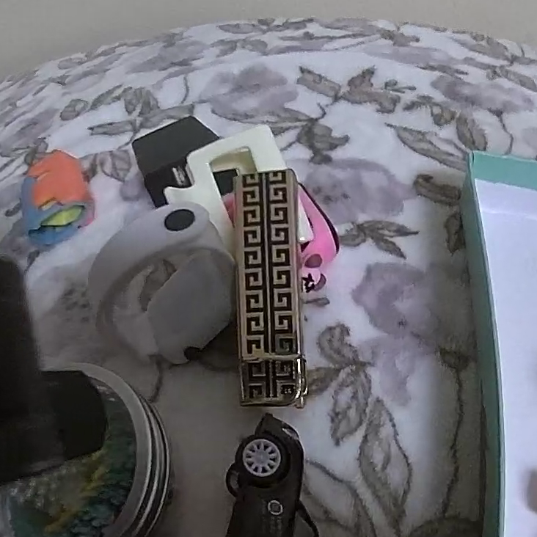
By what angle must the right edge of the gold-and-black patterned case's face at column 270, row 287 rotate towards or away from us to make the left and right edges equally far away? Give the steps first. Normal (right, down, forward): [-0.17, -0.21, -0.96]
Result: Turn it away from us by 10 deg.
